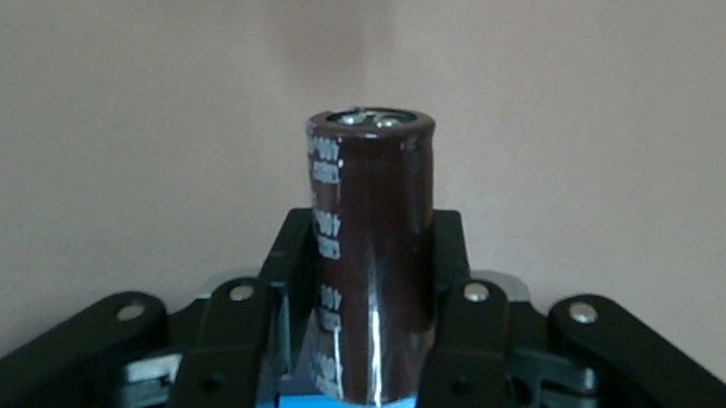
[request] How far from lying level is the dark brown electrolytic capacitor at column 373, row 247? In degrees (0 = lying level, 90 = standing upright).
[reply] 7°
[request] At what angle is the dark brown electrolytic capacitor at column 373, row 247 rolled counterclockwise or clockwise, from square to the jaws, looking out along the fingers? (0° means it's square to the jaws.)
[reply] 0°
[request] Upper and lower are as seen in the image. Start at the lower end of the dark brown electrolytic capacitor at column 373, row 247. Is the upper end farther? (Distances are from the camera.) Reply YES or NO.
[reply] NO
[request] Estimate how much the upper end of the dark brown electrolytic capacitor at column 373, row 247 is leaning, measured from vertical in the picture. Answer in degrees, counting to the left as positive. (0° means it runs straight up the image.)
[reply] 1
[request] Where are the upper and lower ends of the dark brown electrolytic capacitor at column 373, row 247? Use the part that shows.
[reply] column 370, row 108 and column 376, row 407
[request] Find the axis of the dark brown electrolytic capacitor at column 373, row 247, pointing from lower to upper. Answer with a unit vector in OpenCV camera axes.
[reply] (-0.03, -0.95, -0.31)
